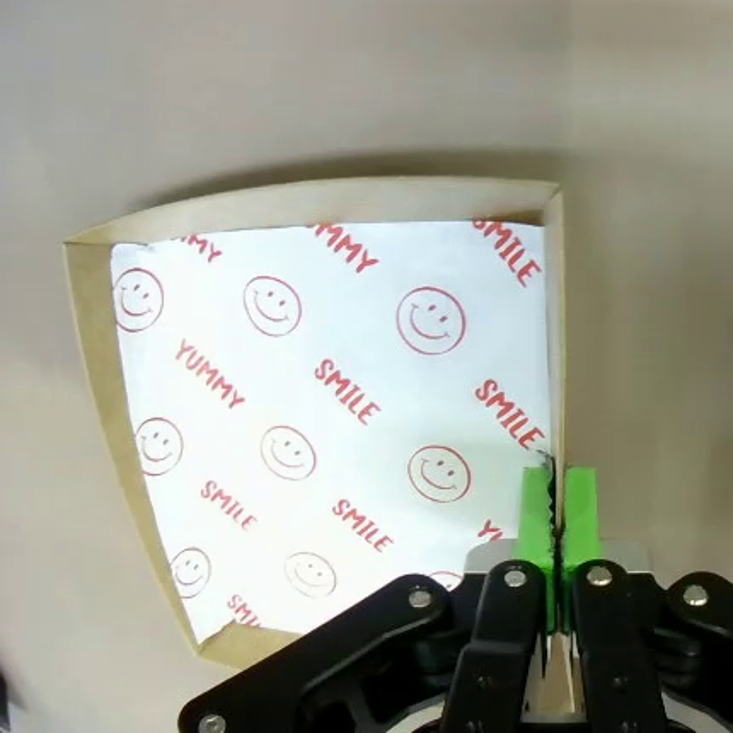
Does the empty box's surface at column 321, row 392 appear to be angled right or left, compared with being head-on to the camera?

Left.

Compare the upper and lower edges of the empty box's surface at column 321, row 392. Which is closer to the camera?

The upper edge.

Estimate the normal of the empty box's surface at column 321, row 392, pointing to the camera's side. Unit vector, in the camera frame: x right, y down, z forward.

[-0.36, 0.34, -0.87]

